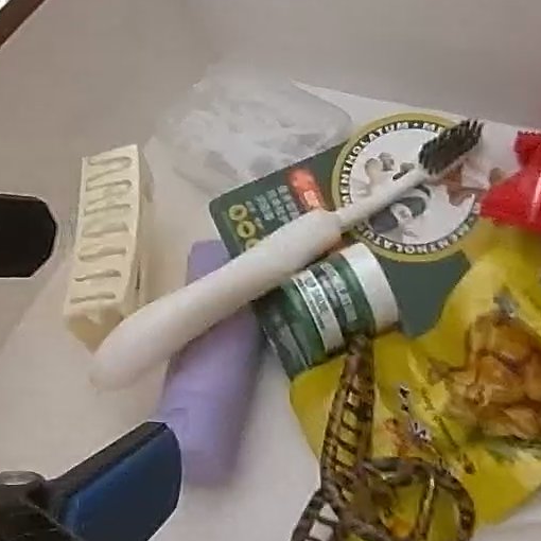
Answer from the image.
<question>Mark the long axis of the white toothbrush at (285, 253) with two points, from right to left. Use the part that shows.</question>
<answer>(486, 132) and (89, 377)</answer>
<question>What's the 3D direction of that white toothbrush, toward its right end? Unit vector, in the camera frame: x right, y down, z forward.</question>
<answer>x=0.83, y=-0.51, z=0.24</answer>
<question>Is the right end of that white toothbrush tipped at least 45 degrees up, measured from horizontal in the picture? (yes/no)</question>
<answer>No</answer>
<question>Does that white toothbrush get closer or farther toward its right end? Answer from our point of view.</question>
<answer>Farther</answer>
